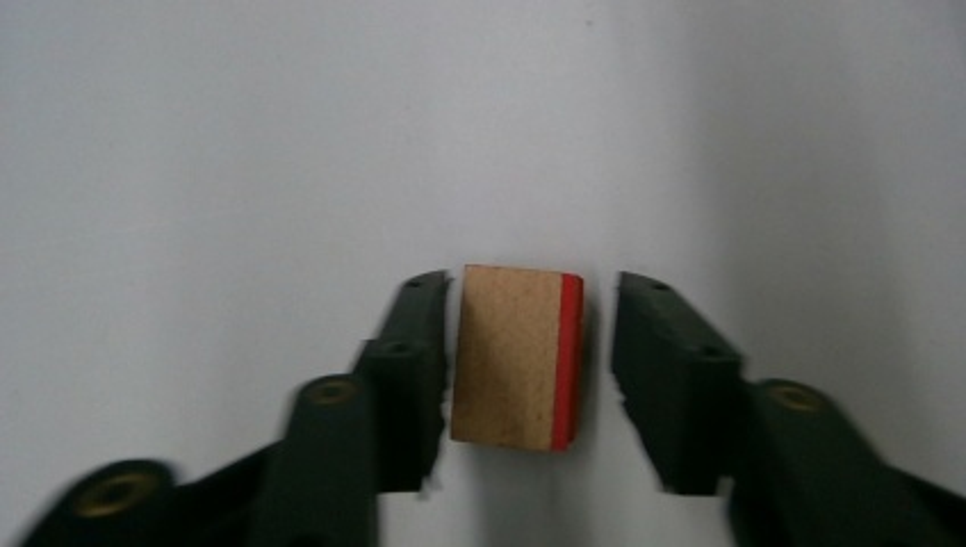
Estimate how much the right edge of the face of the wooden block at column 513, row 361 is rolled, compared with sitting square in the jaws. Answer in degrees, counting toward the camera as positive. 6
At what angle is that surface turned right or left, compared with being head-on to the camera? left by 2°
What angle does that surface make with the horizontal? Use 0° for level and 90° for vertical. 1°
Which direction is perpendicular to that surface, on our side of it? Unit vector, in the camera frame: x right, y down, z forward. x=-0.09, y=-0.15, z=-0.98
